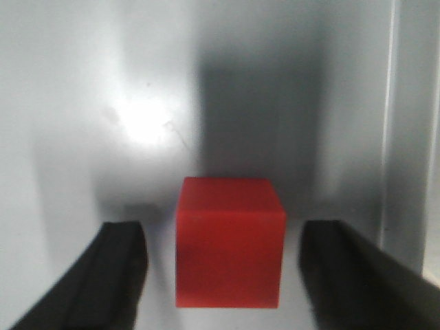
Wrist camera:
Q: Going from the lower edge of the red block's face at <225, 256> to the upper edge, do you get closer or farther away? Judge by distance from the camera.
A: Closer
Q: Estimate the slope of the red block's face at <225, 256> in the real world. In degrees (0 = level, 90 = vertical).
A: 2 degrees
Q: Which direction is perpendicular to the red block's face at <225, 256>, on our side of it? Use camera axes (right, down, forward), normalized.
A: x=-0.02, y=0.25, z=-0.97
